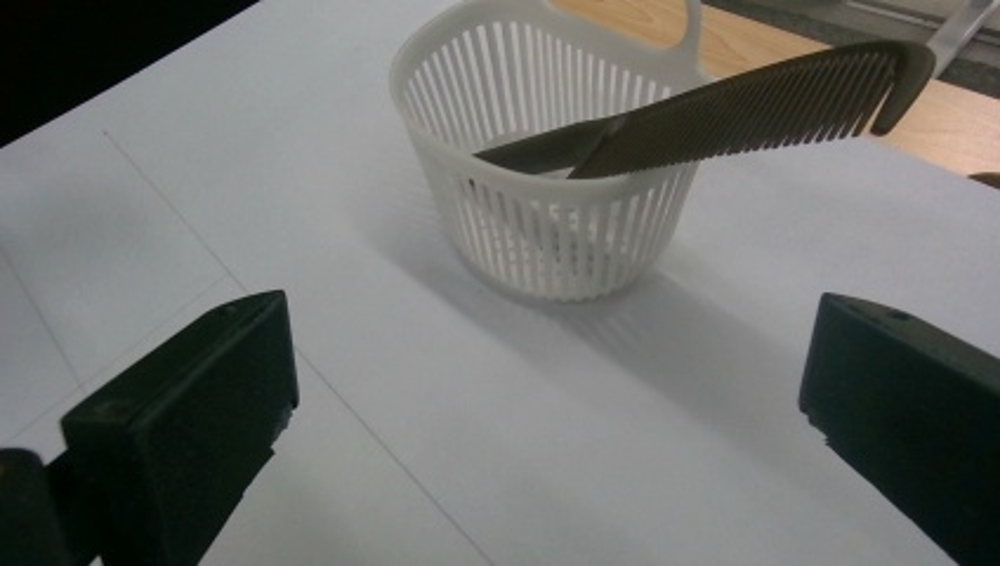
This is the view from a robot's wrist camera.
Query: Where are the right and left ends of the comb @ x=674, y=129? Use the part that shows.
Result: x=933, y=74 and x=480, y=170
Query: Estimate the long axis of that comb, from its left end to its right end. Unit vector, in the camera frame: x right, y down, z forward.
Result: (0.56, 0.07, -0.83)
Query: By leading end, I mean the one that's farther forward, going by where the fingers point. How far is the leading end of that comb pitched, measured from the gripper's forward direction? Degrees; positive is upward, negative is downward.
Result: -13
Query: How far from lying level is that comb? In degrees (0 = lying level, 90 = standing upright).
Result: 36 degrees
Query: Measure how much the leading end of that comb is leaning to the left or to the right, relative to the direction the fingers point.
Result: Left by 34 degrees
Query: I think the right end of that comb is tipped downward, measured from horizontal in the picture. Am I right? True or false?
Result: False
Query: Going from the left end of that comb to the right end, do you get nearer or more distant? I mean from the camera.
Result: Nearer
